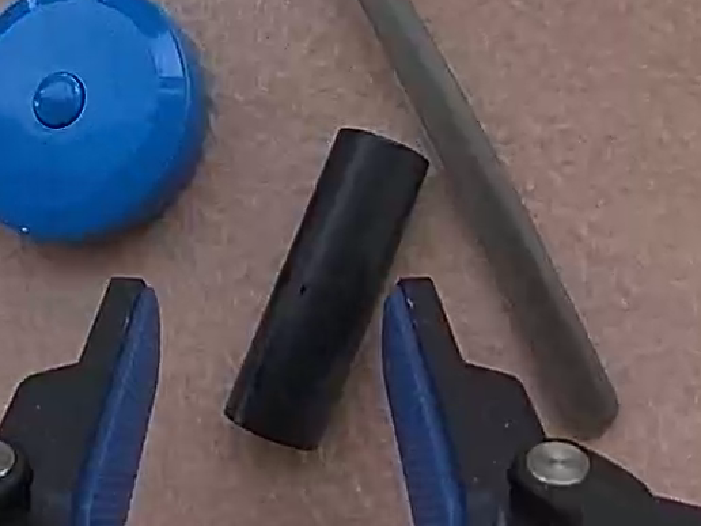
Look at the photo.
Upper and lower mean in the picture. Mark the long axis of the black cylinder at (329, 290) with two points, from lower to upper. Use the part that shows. (270, 442) and (385, 137)
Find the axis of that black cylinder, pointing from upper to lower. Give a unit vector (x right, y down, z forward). x=-0.34, y=0.94, z=-0.01
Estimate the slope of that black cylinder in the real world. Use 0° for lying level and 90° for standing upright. 1°
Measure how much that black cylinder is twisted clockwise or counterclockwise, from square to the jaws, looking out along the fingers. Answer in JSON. {"direction": "CW", "degrees": 23}
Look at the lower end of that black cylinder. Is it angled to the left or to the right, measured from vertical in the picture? Left
